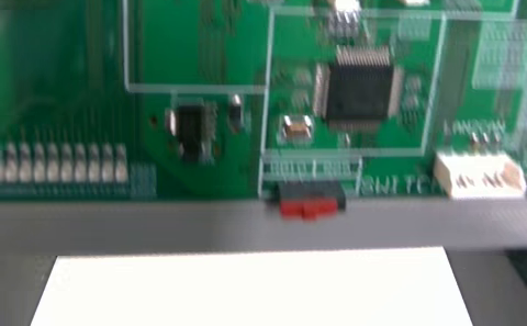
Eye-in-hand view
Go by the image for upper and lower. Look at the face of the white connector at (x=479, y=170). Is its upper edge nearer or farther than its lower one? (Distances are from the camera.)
farther

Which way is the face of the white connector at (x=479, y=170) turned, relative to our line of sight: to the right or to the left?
to the right

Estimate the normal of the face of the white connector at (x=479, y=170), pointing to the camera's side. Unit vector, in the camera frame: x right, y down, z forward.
(0.17, -0.35, -0.92)

